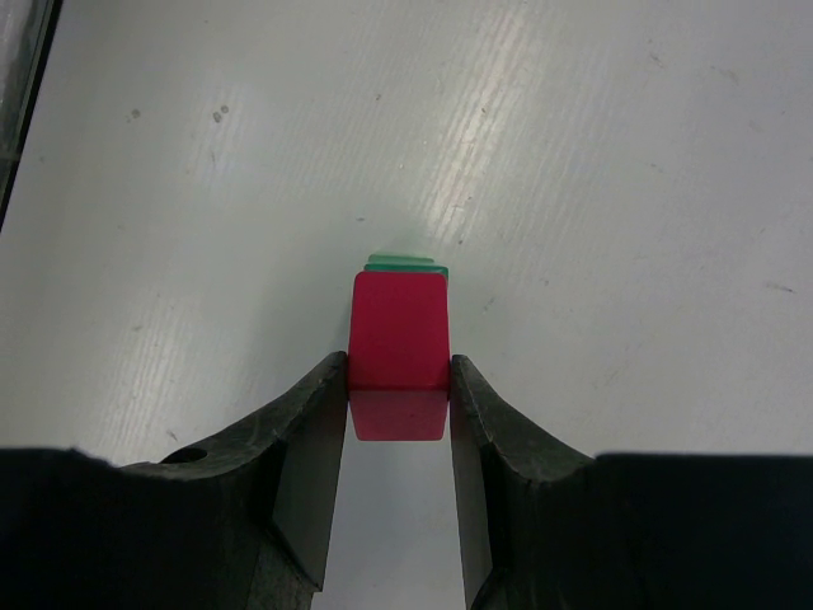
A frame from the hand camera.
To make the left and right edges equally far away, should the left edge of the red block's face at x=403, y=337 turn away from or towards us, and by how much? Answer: turn it away from us by 1°
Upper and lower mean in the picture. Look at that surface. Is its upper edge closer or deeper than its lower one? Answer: deeper
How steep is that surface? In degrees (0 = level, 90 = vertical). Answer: 41°
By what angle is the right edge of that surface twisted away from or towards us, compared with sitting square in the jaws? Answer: away by 2°
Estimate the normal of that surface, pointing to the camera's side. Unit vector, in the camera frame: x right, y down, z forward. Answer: [0.02, -0.54, -0.84]
